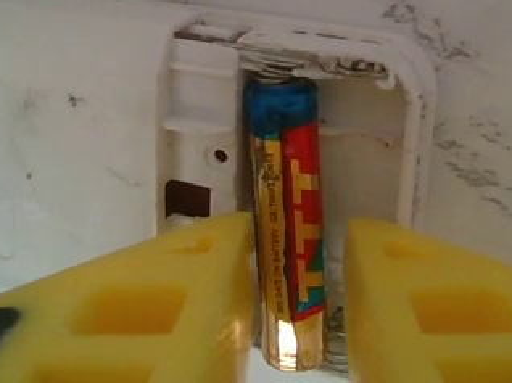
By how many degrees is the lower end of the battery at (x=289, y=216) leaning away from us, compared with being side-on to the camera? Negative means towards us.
29
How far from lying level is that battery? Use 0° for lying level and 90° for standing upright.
2 deg
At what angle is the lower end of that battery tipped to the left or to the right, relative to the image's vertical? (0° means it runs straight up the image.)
to the right by 3 deg
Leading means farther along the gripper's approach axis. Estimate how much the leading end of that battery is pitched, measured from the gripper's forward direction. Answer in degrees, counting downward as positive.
-74
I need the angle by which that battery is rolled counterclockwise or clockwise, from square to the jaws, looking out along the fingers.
counterclockwise by 3 deg
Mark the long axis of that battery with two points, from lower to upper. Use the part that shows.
(x=297, y=371) and (x=283, y=79)
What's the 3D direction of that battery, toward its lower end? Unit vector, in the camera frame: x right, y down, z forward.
[0.06, 0.90, 0.43]
